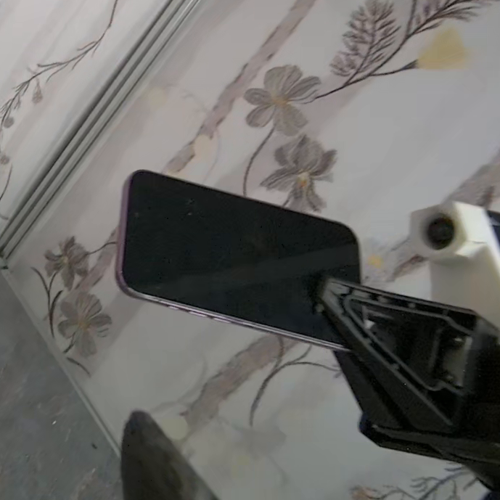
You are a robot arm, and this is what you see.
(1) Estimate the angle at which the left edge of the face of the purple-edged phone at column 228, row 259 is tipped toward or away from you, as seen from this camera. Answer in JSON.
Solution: {"direction": "toward", "degrees": 35}
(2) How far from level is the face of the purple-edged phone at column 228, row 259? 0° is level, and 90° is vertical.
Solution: 47 deg
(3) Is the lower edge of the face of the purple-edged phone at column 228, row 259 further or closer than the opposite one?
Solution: closer
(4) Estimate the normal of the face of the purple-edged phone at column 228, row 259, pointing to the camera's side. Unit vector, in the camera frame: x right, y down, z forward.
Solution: [0.59, -0.21, -0.78]
